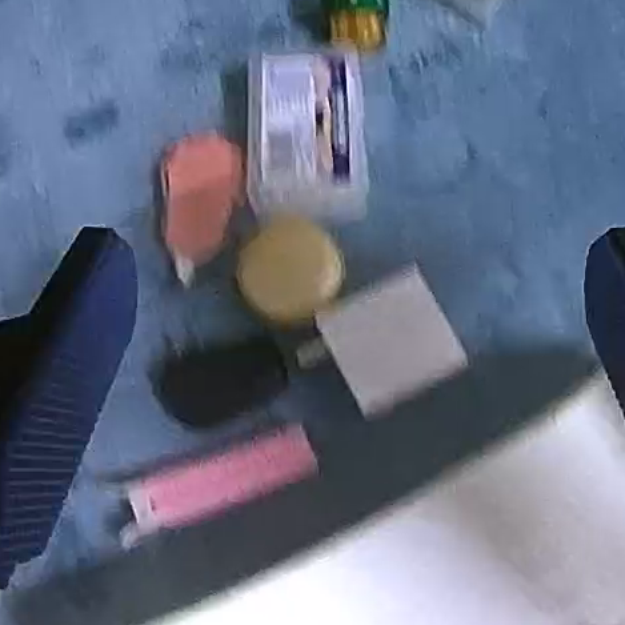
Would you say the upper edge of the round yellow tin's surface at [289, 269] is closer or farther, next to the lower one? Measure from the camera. farther
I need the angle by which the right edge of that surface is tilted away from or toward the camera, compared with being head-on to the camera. toward by 7°
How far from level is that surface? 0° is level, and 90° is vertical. 2°
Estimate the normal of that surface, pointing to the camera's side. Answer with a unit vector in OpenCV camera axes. (-0.10, -0.16, -0.98)
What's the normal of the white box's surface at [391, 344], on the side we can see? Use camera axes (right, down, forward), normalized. (-0.07, -0.18, -0.98)
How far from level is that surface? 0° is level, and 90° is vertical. 1°
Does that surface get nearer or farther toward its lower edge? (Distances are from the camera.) nearer
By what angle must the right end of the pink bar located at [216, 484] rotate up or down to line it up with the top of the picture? turn it down by 20°
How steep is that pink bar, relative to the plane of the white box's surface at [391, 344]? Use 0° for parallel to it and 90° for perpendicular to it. 1°
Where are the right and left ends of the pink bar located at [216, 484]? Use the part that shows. [312, 447] and [119, 517]
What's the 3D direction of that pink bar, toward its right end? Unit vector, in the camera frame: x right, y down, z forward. (0.92, -0.40, 0.03)
